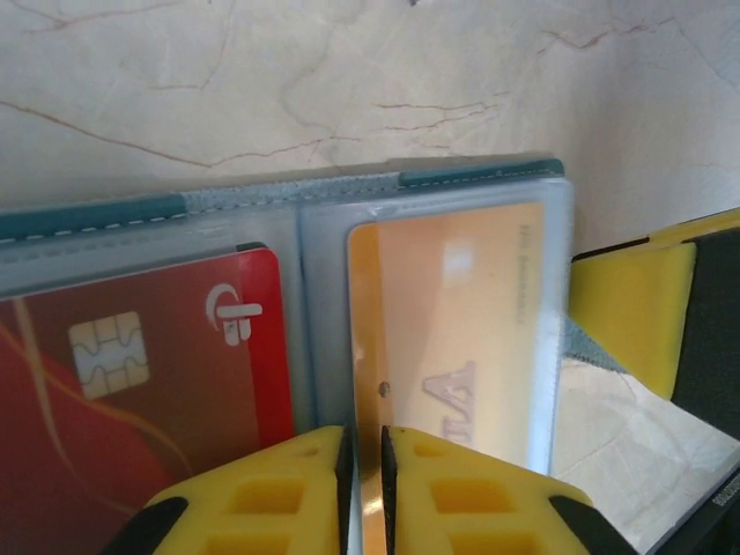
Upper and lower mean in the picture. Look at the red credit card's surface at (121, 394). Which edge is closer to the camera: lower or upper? upper
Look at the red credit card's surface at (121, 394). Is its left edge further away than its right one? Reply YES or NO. NO
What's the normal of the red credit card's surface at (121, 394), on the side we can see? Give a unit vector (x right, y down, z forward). (0.58, 0.22, -0.78)
